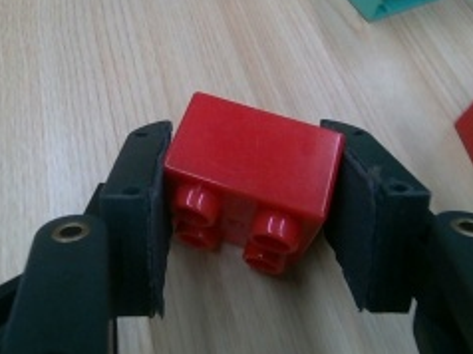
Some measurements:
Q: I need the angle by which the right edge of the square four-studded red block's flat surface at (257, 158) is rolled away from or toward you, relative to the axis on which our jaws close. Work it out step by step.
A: Normal (right, down, forward): x=0.07, y=-0.38, z=-0.92
Line between the fingertips: x=1.00, y=0.00, z=0.07
Result: 0 degrees
